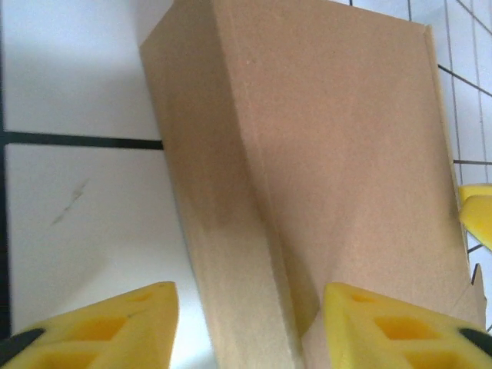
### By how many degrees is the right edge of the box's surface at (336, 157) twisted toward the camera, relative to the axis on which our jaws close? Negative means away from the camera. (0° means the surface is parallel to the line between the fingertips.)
-37

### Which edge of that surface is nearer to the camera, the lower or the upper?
Lower

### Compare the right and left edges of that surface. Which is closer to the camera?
Left

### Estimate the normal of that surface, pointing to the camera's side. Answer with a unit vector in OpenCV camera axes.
[0.60, -0.08, -0.79]

